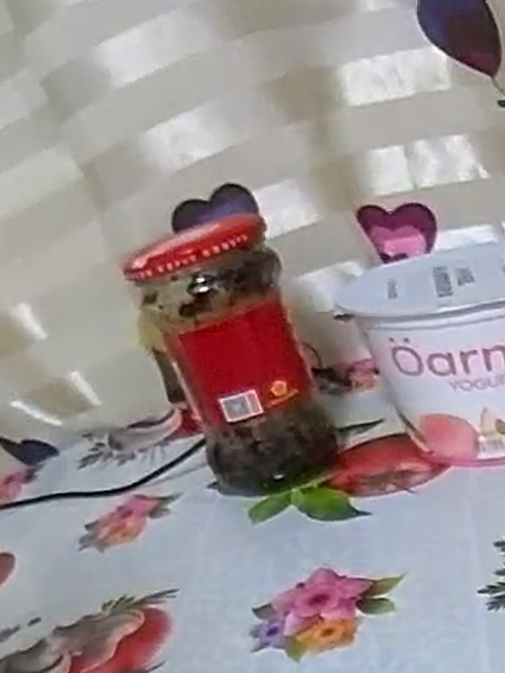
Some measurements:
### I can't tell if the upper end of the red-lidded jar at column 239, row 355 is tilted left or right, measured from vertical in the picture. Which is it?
left

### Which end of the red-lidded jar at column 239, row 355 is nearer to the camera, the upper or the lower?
upper

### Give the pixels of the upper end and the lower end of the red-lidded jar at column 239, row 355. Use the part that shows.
column 191, row 228 and column 286, row 485

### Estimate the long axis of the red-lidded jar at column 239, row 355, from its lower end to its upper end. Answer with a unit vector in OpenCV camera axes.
[-0.31, -0.91, -0.26]

